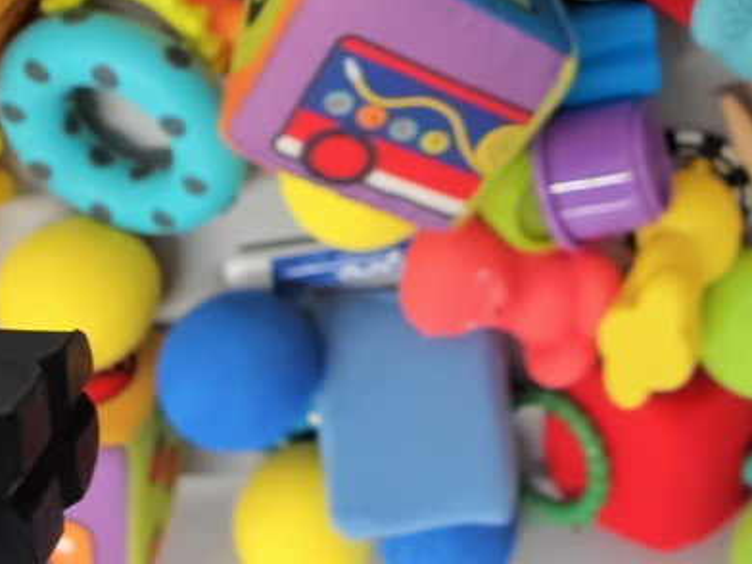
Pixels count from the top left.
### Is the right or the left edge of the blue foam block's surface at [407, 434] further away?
The left edge

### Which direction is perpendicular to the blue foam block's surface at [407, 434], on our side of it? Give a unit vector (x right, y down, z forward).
[-0.19, -0.19, -0.96]

